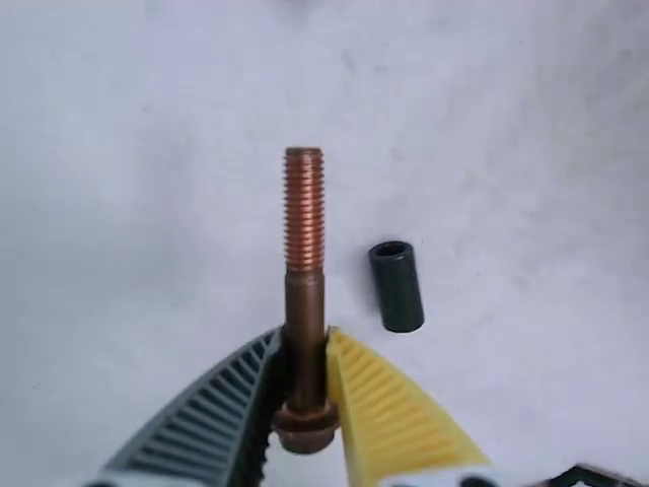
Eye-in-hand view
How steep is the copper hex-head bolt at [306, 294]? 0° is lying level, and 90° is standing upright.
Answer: 10 deg
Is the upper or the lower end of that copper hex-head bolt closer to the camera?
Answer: the upper end
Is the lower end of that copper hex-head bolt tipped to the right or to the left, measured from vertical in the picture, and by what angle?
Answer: to the right by 1 deg
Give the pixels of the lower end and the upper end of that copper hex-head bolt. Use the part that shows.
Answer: [307, 453] and [304, 147]
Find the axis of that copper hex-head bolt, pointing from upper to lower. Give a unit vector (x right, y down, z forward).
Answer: x=0.00, y=0.97, z=0.23
